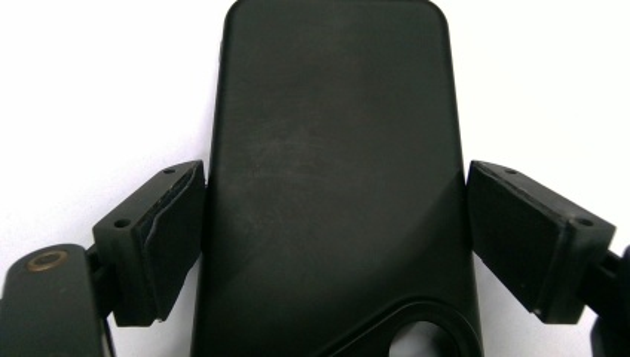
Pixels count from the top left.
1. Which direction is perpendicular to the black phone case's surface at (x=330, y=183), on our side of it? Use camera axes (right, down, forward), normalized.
(0.04, -0.24, -0.97)
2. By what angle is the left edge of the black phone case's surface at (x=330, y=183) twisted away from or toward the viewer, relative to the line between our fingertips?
Toward by 2°.
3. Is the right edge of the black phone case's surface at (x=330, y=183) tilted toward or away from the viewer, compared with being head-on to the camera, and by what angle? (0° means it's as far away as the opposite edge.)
Away by 5°.
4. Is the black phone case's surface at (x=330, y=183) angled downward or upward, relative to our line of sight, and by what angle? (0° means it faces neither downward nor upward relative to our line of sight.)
Up by 13°.
